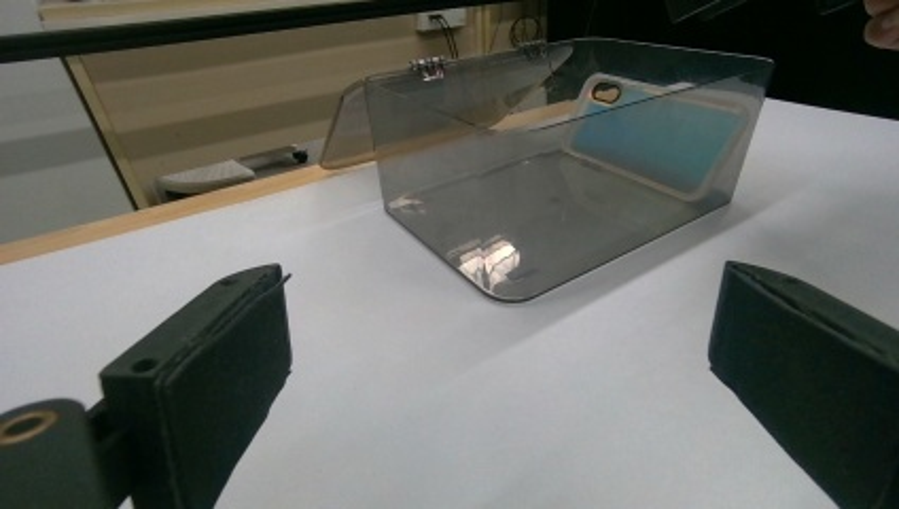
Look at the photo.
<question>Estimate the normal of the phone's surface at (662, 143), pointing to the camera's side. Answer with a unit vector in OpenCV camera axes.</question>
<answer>[0.54, 0.45, -0.71]</answer>
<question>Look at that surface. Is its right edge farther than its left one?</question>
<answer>Yes</answer>
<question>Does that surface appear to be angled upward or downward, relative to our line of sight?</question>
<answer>Down</answer>
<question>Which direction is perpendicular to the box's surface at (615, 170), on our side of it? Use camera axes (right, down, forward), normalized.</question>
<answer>[0.53, 0.46, -0.72]</answer>
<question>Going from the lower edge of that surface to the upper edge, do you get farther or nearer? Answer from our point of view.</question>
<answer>Nearer</answer>
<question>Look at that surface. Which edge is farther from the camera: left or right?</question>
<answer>Right</answer>
